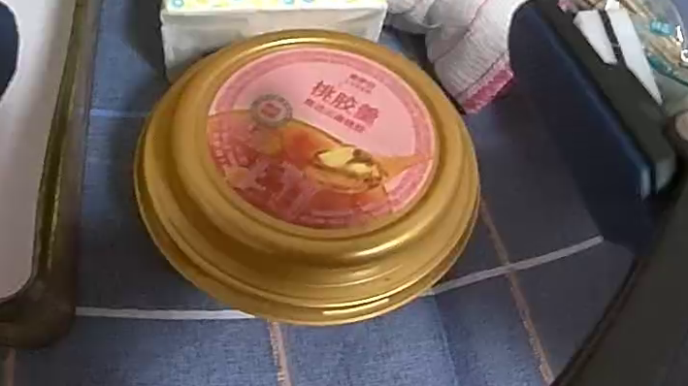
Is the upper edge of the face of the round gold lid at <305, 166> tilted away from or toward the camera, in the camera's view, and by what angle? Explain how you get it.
Normal (right, down, forward): x=0.19, y=-0.46, z=-0.87
Result: 30° away
